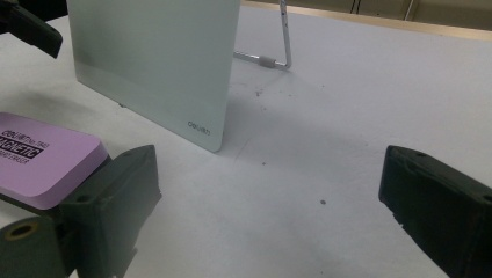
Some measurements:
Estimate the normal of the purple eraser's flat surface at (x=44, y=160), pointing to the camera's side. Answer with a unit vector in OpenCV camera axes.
(-0.05, -0.73, -0.68)
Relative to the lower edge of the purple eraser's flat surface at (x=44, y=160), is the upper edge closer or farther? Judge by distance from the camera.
farther
